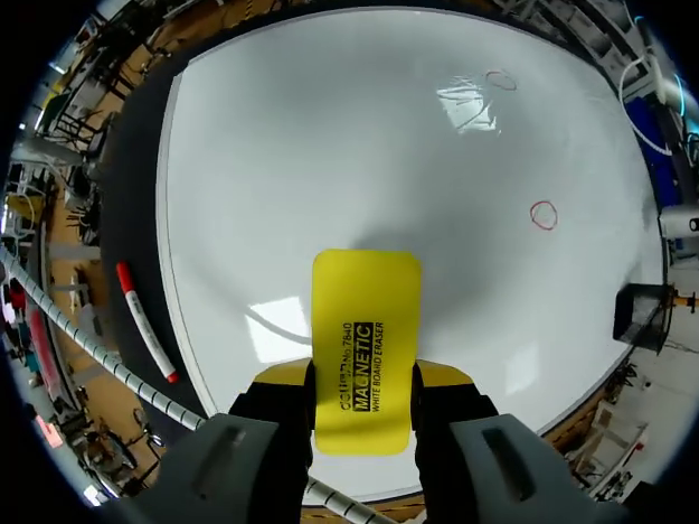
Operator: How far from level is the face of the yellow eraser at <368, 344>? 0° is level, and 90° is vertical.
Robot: 9°.
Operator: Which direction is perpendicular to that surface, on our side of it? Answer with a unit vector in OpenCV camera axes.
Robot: [0.00, -0.16, -0.99]
